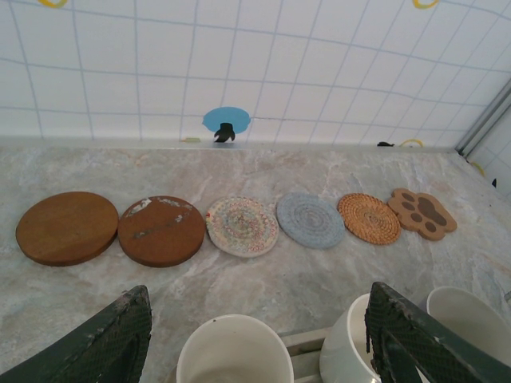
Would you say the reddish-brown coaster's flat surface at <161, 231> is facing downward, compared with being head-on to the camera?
nope
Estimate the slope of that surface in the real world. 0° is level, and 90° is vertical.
1 degree
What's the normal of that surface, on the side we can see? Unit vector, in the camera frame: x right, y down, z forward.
[0.22, -0.70, -0.68]
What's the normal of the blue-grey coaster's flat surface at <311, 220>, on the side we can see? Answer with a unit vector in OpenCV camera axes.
[0.21, -0.70, -0.69]
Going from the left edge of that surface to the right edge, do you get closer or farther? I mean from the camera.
farther
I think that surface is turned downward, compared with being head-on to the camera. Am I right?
nope
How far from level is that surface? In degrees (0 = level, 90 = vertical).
1 degree
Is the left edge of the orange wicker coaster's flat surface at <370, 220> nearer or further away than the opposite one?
nearer
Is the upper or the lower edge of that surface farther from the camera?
the upper edge
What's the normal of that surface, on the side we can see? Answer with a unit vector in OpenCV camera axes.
[0.21, -0.69, -0.69]
